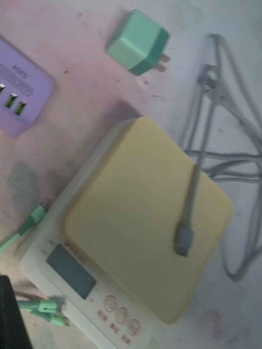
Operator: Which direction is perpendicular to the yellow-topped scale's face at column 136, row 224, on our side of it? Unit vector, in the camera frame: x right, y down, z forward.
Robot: [0.66, -0.07, -0.75]
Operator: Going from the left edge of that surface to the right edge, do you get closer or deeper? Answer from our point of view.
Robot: deeper
